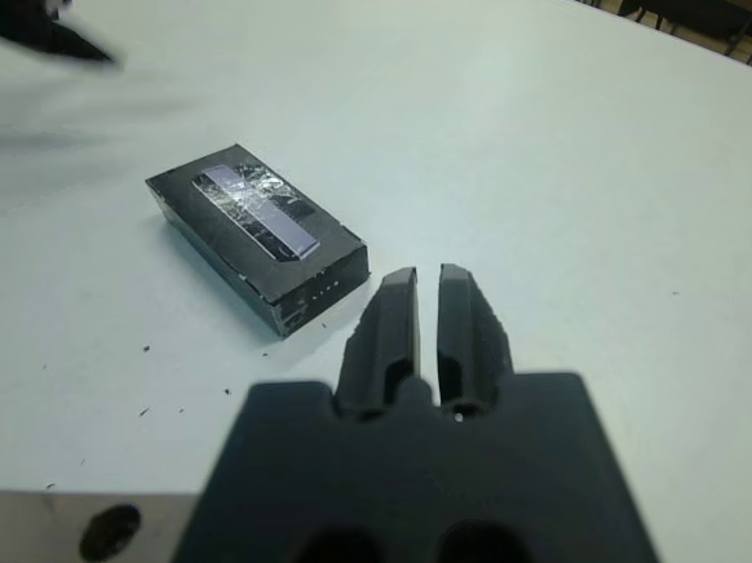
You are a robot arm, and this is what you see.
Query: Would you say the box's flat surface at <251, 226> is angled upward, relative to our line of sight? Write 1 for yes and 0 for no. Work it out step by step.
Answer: Normal (right, down, forward): x=-0.03, y=-0.60, z=-0.80
Result: 1
